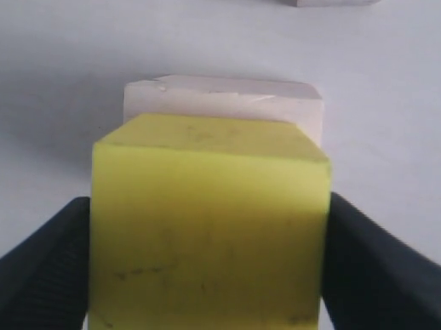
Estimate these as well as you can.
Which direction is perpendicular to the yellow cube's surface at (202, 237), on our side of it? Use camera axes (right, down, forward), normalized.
[-0.01, 0.19, -0.98]
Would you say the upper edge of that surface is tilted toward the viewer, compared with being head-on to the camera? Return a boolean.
True
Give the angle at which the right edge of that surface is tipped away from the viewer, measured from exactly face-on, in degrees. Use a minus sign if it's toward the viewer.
-3
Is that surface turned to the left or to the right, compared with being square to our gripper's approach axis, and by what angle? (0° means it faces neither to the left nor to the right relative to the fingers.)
5° left
